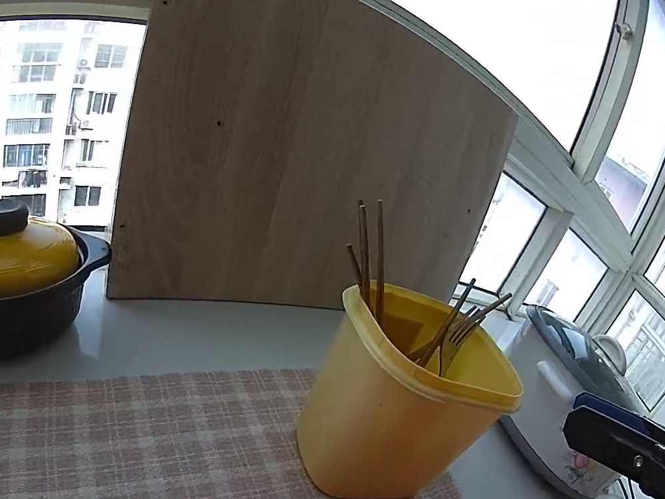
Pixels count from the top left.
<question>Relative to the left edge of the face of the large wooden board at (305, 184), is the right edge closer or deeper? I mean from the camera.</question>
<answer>deeper</answer>
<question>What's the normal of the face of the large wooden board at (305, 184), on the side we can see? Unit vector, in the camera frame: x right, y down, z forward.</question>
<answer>(0.53, 0.36, -0.77)</answer>
